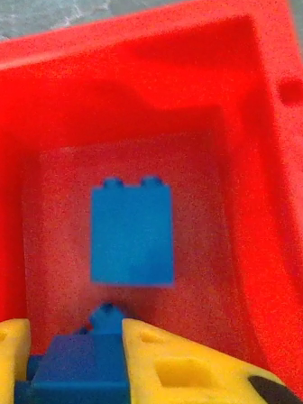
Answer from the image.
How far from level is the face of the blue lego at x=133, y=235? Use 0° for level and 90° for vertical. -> 2 degrees
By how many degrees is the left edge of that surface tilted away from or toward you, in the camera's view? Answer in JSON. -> {"direction": "away", "degrees": 4}
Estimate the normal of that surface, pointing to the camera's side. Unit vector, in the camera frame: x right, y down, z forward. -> (-0.03, -0.22, -0.98)
